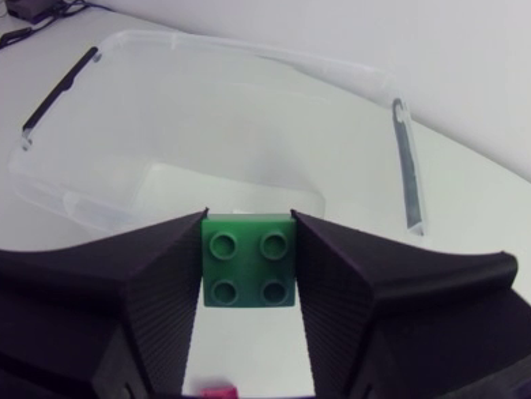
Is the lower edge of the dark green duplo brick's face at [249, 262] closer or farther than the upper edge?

Farther

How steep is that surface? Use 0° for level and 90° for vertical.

41 degrees

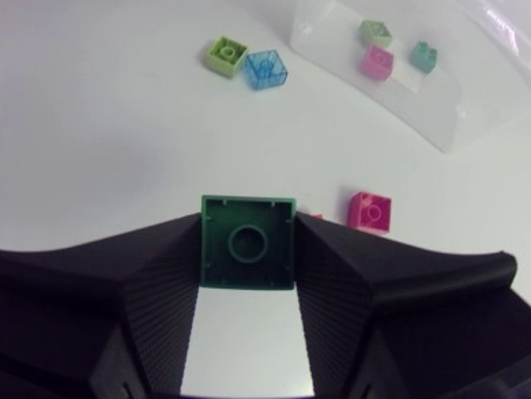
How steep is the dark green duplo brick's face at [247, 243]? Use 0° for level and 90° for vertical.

19 degrees

